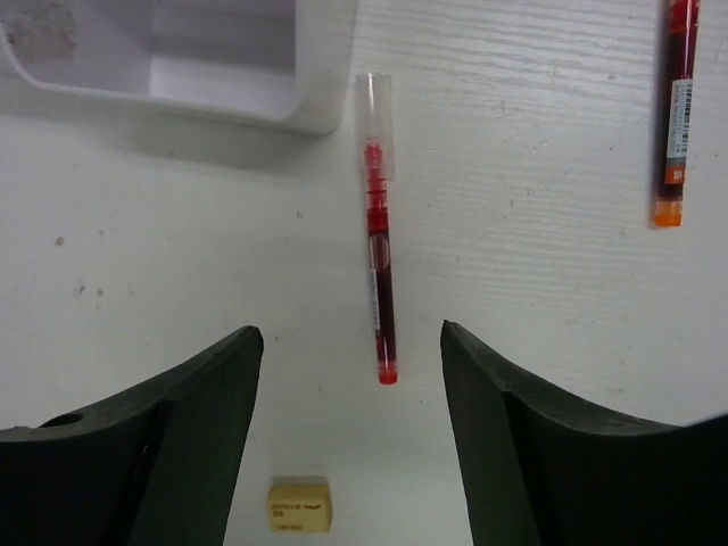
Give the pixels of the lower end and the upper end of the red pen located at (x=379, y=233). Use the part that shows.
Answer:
(x=386, y=384) and (x=372, y=73)
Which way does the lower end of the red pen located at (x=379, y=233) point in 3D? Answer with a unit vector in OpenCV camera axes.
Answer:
x=0.05, y=0.98, z=0.18
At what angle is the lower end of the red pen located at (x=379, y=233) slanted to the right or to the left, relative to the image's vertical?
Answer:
right by 2 degrees
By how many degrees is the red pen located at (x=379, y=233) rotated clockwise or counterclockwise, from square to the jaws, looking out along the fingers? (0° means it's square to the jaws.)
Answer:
CCW by 3 degrees
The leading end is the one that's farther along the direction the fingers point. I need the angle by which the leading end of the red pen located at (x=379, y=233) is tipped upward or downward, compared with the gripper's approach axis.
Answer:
up by 51 degrees
